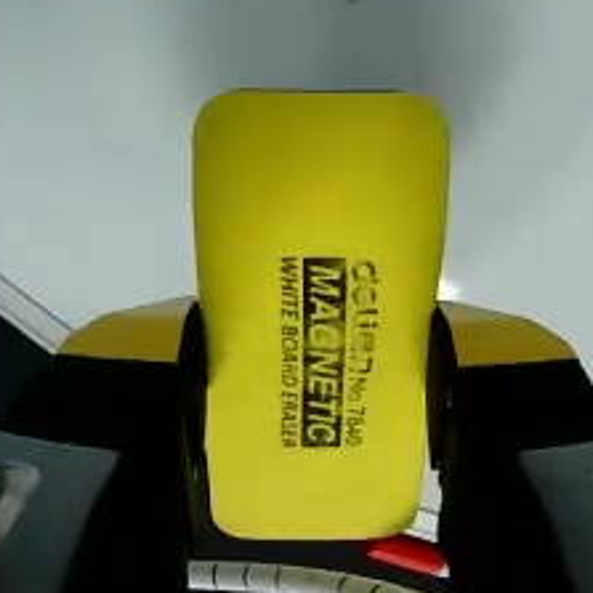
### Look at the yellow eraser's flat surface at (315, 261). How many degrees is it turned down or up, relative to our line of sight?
Down by 12°

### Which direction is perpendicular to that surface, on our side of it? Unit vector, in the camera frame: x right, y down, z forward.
x=-0.02, y=0.28, z=-0.96

